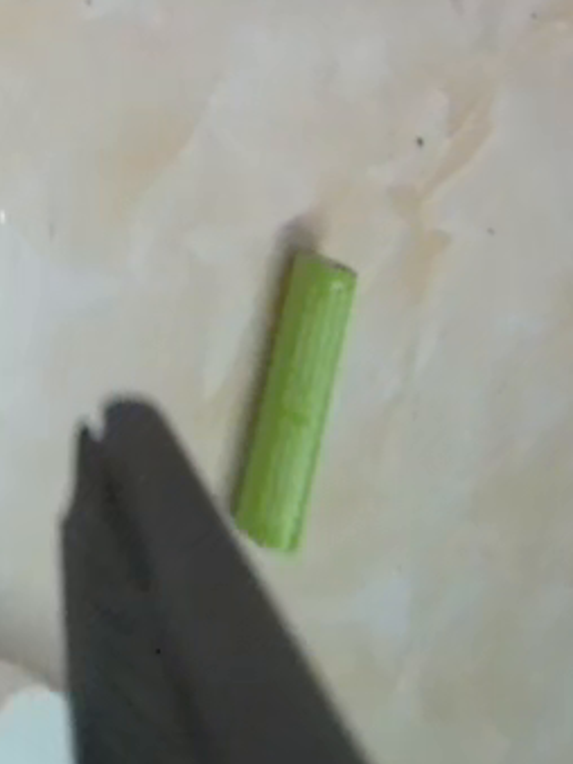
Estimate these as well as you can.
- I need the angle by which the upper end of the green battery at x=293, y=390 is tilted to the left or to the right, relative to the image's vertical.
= 12 deg right
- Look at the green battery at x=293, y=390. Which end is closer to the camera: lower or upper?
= Upper
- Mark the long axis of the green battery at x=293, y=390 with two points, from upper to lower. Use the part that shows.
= x=324, y=242 and x=259, y=547
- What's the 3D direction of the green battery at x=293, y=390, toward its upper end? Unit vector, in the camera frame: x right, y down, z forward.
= [0.28, -0.95, -0.16]
